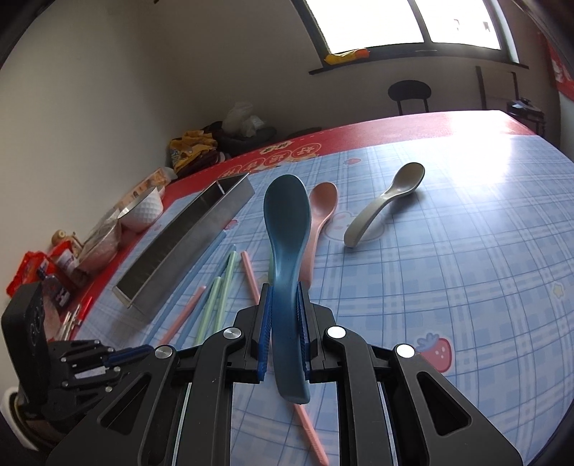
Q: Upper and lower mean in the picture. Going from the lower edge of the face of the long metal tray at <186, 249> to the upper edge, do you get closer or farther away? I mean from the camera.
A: closer
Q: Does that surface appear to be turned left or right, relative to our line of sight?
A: right
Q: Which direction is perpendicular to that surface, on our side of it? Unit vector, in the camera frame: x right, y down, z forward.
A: [0.88, 0.11, -0.47]
